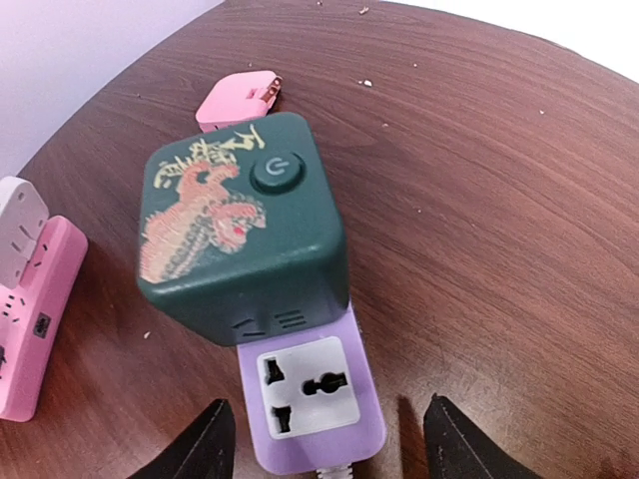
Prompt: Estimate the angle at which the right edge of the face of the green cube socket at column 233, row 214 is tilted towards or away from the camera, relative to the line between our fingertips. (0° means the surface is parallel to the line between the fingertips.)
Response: Towards by 3 degrees

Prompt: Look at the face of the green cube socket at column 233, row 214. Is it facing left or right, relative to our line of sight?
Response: Left

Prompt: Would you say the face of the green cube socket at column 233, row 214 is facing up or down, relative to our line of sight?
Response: Up

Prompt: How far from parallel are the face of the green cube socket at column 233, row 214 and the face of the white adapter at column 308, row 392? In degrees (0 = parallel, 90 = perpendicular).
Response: 5 degrees

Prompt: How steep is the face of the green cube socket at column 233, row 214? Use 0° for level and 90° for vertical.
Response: 6 degrees

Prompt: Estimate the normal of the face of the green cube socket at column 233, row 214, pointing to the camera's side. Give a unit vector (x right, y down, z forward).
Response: [-0.09, -0.48, -0.87]

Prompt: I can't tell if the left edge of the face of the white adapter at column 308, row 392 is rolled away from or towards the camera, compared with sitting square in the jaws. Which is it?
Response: Away

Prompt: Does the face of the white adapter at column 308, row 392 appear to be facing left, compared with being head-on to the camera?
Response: Yes

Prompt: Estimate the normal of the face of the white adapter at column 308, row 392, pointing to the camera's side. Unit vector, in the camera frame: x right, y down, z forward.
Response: [-0.17, -0.51, -0.84]

